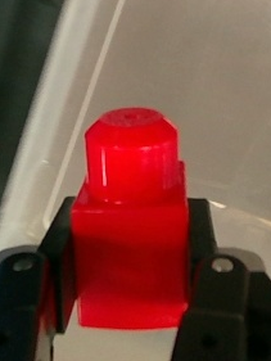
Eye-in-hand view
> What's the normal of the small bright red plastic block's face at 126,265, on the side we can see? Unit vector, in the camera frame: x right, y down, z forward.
[-0.07, 0.34, -0.94]
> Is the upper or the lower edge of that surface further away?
Lower
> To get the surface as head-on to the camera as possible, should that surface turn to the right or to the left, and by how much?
Turn it 6 degrees right
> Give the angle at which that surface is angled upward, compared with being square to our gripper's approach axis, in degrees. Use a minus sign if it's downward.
-1
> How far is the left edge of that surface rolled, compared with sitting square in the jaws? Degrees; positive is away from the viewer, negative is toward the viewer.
1
